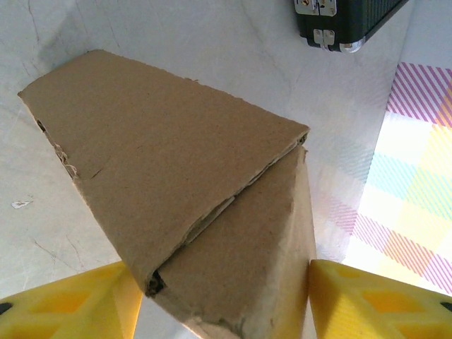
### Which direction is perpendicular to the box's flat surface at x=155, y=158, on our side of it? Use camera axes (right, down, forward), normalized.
x=-0.19, y=-0.65, z=-0.74

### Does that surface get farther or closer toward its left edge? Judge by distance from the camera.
Farther.

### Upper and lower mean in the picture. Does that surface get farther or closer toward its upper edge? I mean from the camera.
Farther.

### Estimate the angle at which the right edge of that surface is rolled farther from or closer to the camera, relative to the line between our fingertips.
Closer to the camera by 11 degrees.

